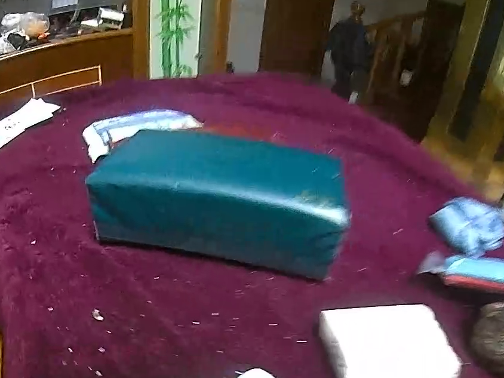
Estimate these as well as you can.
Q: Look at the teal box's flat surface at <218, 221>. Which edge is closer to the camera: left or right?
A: Right.
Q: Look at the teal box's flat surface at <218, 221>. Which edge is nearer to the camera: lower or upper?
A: Upper.
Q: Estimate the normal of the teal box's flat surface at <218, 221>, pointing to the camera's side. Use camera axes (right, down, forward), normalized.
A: (-0.14, 0.48, -0.86)
